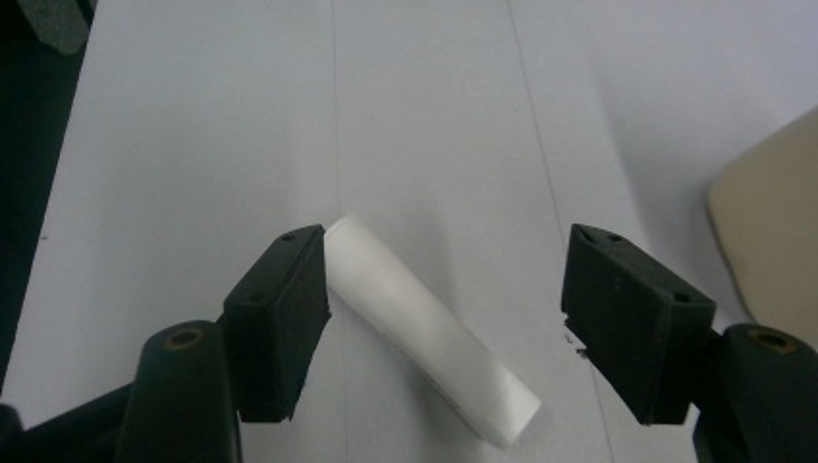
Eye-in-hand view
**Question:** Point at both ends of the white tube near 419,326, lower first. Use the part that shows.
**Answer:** 522,431 and 327,231

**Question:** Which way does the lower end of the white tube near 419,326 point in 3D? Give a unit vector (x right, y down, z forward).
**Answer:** (0.70, 0.70, -0.14)

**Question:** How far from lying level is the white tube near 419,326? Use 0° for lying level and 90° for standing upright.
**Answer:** 2°

